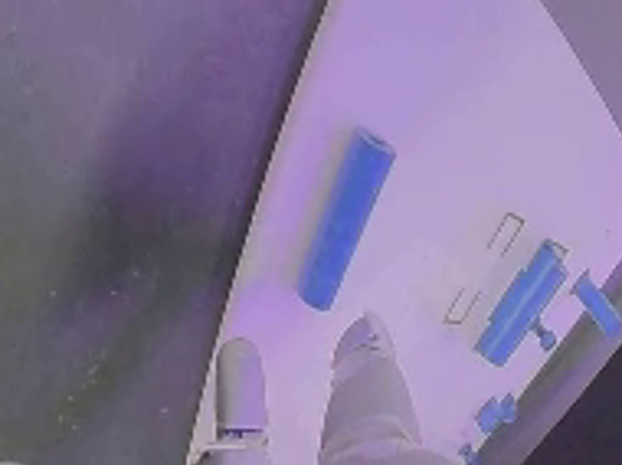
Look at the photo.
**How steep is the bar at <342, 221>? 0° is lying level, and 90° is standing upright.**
1°

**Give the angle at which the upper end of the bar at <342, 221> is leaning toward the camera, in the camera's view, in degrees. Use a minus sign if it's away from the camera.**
20

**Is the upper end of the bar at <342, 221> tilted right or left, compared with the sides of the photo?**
Right

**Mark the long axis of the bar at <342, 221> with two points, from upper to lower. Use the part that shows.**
<378, 138> and <309, 303>

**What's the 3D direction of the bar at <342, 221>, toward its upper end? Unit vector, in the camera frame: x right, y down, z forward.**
x=0.39, y=-0.84, z=-0.38

